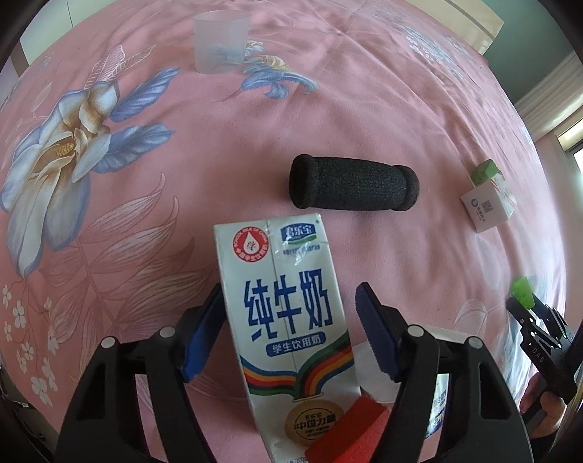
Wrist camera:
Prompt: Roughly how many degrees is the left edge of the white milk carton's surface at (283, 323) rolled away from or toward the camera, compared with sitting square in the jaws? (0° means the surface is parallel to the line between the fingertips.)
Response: 11 deg toward

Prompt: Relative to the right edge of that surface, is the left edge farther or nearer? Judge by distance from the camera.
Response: nearer

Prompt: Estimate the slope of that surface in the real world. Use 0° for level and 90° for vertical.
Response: 1 deg

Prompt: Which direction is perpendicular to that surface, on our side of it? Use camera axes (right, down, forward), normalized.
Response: [0.19, -0.28, -0.94]

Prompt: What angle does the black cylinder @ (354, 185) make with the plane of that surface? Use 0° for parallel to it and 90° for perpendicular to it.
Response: 2 deg

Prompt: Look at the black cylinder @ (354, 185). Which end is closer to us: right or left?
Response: left

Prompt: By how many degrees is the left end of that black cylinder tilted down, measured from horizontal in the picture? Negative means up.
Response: -6

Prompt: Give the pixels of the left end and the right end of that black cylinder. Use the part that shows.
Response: (289, 181) and (418, 193)

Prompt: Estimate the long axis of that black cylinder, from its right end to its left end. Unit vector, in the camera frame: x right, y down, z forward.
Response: [-0.97, 0.00, -0.24]

